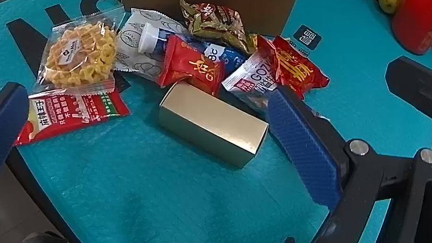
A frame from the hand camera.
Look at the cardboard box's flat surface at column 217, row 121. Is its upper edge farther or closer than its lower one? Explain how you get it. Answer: Normal (right, down, forward): (0.20, -0.41, -0.89)
Result: Farther.
